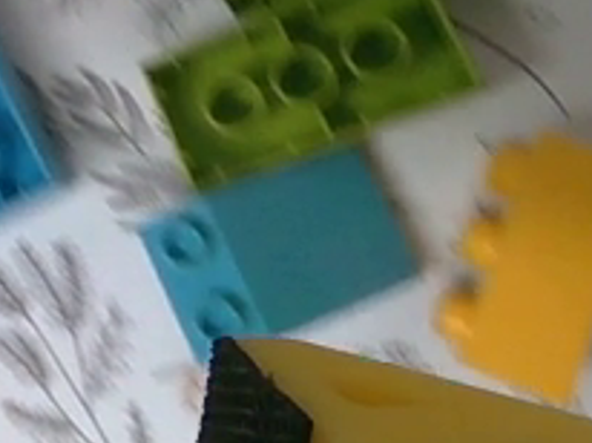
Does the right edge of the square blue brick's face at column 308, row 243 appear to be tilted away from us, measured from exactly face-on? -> yep
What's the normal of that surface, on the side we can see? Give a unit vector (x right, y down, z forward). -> (0.59, -0.28, -0.76)
